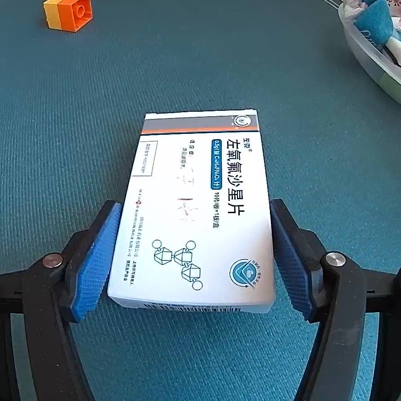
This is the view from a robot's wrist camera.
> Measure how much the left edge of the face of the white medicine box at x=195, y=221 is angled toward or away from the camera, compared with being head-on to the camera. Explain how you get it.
Normal (right, down, forward): (-0.08, -0.50, -0.86)
Result: away by 6 deg
